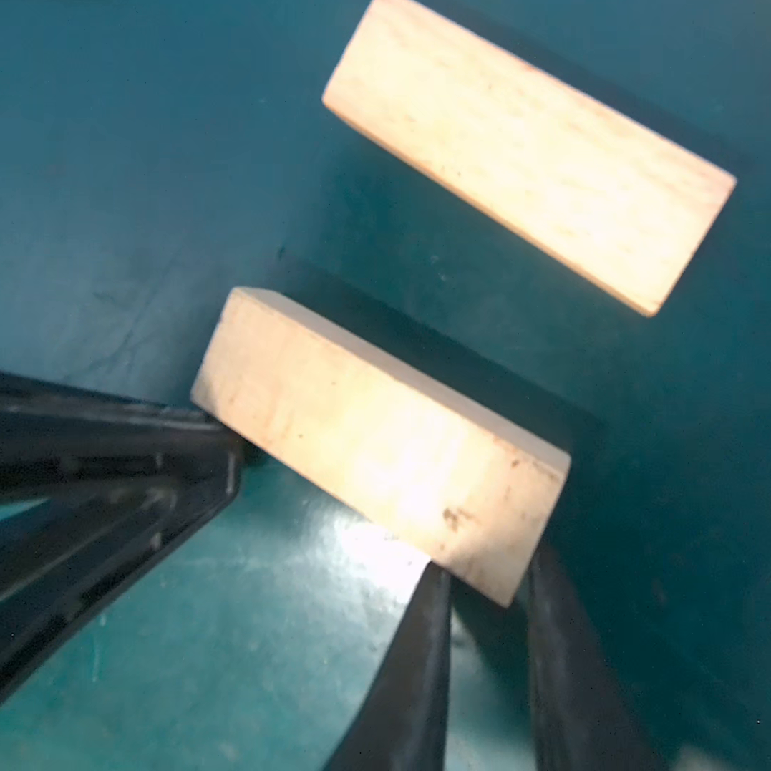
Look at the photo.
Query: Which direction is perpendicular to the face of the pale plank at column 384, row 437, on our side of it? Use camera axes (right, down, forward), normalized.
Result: [-0.41, 0.09, -0.91]
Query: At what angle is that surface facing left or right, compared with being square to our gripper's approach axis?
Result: Left by 16 deg
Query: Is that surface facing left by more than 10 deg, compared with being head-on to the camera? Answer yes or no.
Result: Yes
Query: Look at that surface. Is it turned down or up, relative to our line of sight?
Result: Down
